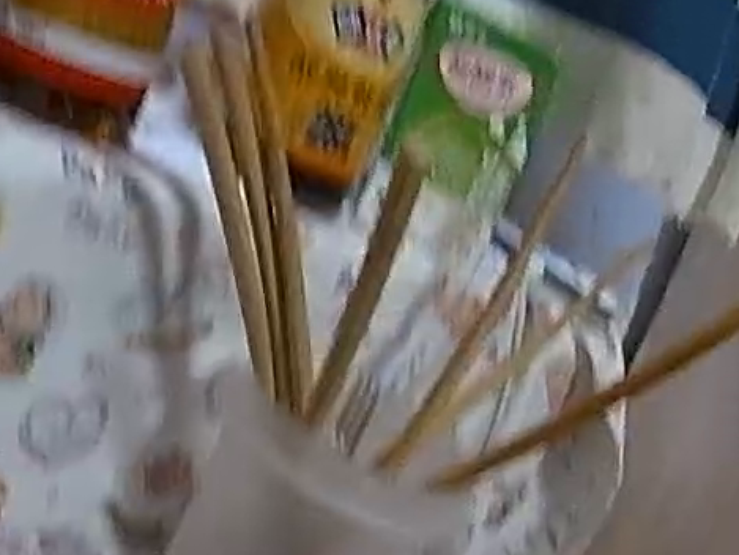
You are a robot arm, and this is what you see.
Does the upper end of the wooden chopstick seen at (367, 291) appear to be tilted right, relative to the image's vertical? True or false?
True
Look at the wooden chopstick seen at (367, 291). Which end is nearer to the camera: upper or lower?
The upper end
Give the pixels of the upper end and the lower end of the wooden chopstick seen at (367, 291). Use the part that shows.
(414, 154) and (311, 425)
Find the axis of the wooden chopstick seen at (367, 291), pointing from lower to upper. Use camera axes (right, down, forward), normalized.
[0.27, -0.65, -0.72]
